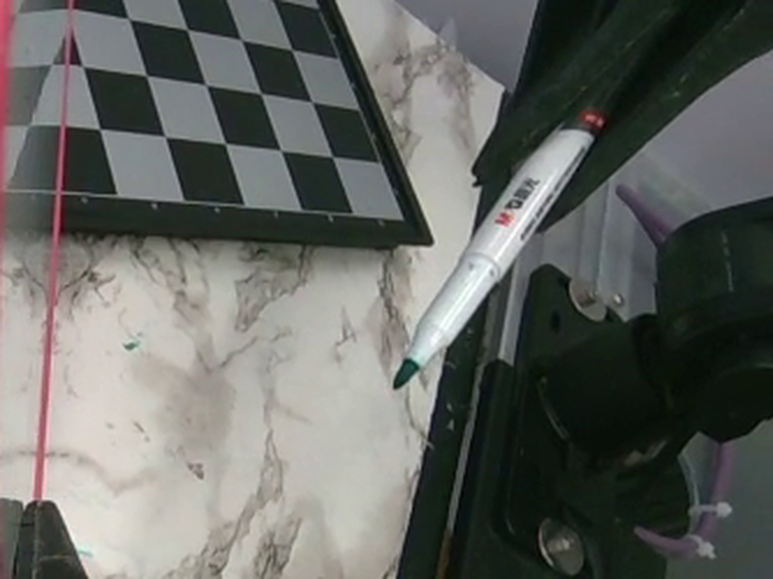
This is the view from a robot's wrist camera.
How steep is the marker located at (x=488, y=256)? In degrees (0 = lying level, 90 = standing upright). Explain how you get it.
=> Ends: upper (x=591, y=107); lower (x=396, y=389)
Axis, lower to upper (right, down, forward): [0.48, -0.71, 0.52]
Up: [0.66, -0.48, -0.58]
Result: 20 degrees.
